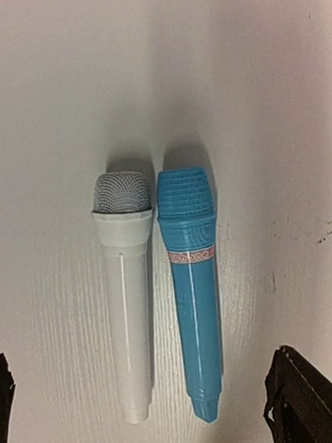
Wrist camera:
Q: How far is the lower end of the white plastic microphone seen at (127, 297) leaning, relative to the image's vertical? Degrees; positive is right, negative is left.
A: 5
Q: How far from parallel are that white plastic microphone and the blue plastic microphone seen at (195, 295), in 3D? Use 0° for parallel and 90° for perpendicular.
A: 5 degrees
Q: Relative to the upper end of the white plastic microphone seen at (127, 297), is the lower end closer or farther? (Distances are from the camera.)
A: Farther
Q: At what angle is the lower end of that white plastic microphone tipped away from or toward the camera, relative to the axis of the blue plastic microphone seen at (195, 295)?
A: Away by 3 degrees
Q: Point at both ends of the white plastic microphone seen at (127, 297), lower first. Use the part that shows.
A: (139, 423) and (117, 172)
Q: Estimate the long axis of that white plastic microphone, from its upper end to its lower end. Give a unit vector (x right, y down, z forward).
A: (0.05, 0.97, 0.25)
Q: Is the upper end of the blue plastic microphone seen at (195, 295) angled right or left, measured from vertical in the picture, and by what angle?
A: Left by 7 degrees
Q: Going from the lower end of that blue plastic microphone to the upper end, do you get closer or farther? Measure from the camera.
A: Closer
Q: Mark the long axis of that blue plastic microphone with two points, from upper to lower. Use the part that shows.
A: (179, 169) and (208, 422)
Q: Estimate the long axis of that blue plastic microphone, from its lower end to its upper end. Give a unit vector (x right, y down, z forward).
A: (-0.14, -0.97, -0.21)
